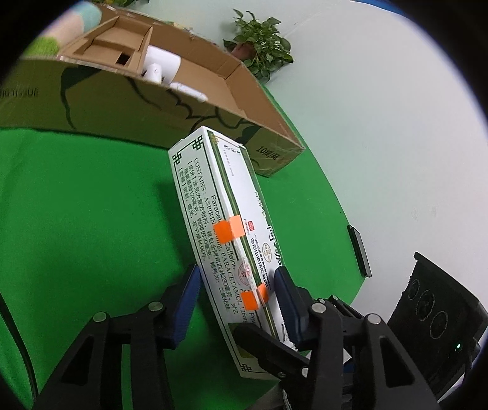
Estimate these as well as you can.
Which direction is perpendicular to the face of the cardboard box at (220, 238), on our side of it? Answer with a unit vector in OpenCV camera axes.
[-0.48, 0.00, -0.88]
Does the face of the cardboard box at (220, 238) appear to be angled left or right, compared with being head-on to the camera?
left
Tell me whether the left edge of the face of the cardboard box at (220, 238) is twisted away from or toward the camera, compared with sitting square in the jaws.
away
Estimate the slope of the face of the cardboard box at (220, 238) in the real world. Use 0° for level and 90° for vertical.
80°
